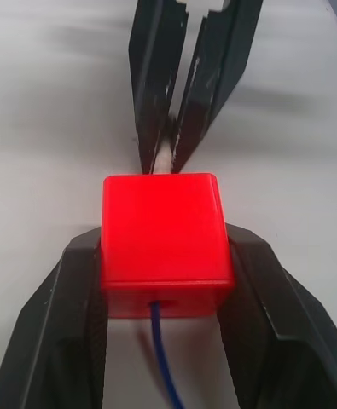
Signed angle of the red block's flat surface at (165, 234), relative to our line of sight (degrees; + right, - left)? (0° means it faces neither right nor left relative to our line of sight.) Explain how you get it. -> Normal (right, down, forward): [0.06, -0.48, -0.87]
Result: 3
